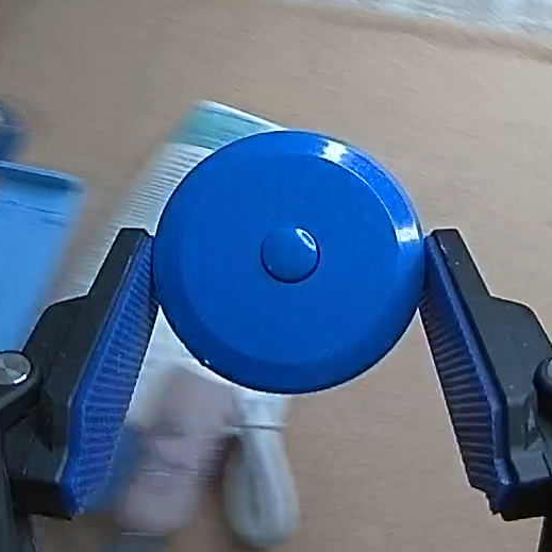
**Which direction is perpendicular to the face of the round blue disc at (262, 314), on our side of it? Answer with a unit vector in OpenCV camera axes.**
[-0.05, -0.09, -0.99]

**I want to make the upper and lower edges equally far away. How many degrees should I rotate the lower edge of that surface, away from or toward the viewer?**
turn it away from the viewer by 2°

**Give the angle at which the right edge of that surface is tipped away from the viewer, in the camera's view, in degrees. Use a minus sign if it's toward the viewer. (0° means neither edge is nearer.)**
-4

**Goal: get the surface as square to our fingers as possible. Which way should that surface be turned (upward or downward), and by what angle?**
turn it downward by 38°

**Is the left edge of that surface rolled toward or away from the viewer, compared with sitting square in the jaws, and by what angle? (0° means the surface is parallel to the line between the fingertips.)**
away from the viewer by 2°

